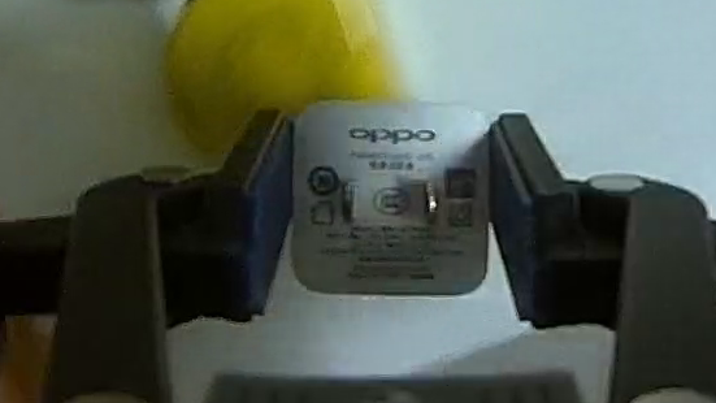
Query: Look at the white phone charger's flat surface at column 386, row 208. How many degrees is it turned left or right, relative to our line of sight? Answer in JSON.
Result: {"direction": "left", "degrees": 2}
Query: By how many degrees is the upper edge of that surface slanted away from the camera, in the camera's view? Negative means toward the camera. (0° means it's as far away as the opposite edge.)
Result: -24
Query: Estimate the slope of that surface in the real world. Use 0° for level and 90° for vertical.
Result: 12°.
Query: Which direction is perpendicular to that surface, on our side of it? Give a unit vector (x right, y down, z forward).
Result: x=-0.06, y=0.40, z=-0.92
